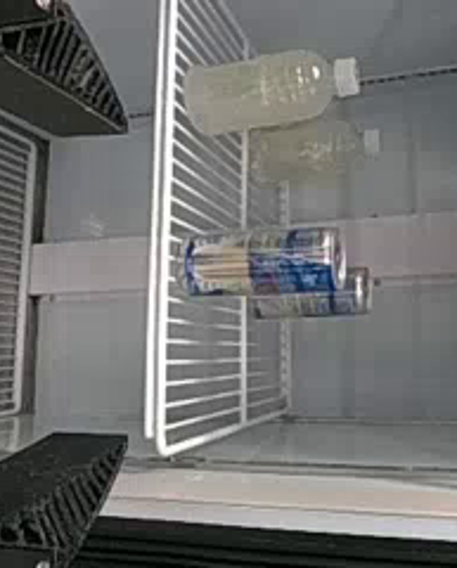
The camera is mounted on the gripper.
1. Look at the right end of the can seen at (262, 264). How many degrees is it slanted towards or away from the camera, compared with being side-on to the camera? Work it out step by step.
Ends: right (344, 259); left (178, 268)
Axis, left to right (right, down, forward): [0.94, -0.05, -0.33]
Result: Towards the camera by 16°
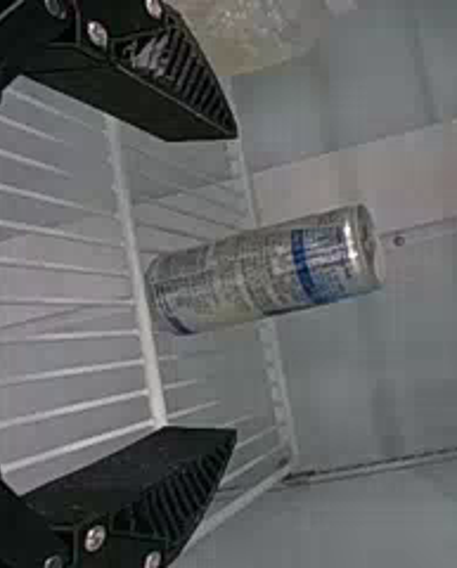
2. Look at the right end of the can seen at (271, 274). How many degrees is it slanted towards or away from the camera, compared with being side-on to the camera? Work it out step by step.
Ends: right (378, 245); left (150, 306)
Axis, left to right (right, down, forward): [0.85, -0.24, -0.47]
Result: Towards the camera by 25°
